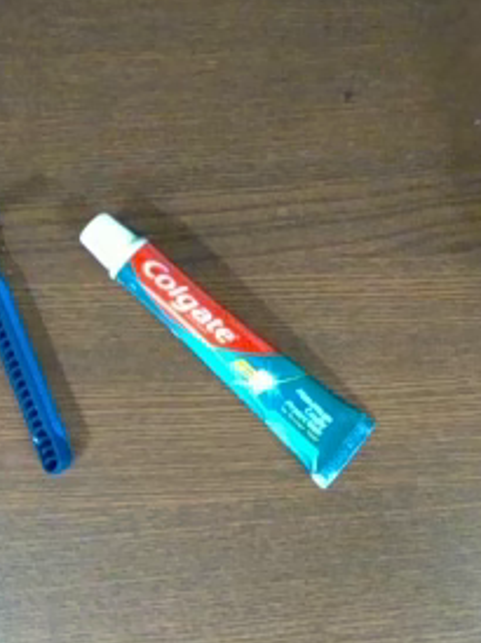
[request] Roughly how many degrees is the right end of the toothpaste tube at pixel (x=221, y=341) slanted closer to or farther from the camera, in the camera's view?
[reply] 1 deg farther from the camera
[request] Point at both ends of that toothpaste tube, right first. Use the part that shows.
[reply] (x=351, y=457) and (x=91, y=222)
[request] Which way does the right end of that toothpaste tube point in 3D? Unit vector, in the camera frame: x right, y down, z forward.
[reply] x=0.74, y=0.67, z=0.02
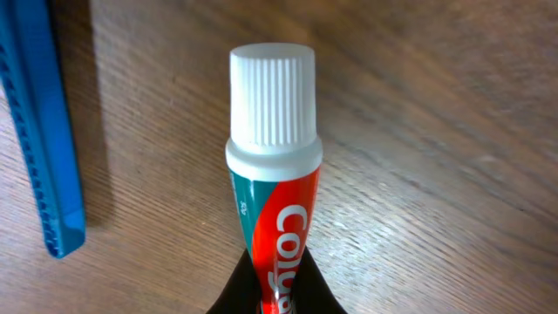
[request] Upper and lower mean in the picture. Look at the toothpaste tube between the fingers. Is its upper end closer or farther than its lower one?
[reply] Closer
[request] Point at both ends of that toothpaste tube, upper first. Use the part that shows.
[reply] (x=268, y=43) and (x=279, y=313)
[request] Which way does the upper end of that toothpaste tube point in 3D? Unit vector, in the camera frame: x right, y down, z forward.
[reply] x=-0.02, y=-0.88, z=-0.47
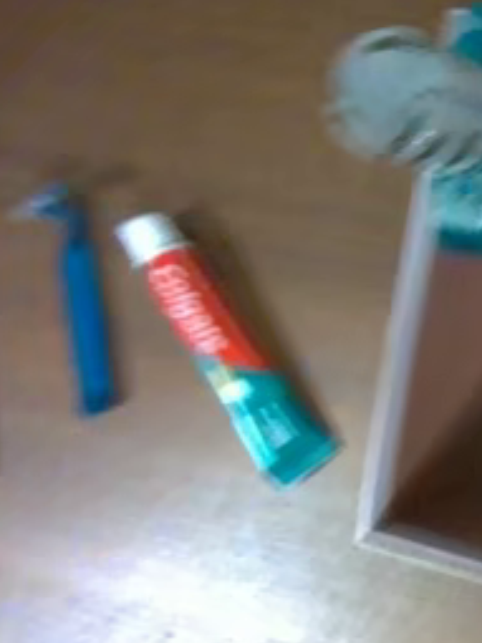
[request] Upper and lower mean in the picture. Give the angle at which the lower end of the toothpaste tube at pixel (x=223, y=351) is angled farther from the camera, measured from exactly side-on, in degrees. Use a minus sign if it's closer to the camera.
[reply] -15
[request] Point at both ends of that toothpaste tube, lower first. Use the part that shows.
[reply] (x=303, y=477) and (x=137, y=216)
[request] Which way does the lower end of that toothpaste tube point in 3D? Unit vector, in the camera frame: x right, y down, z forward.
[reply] x=0.46, y=0.85, z=-0.27
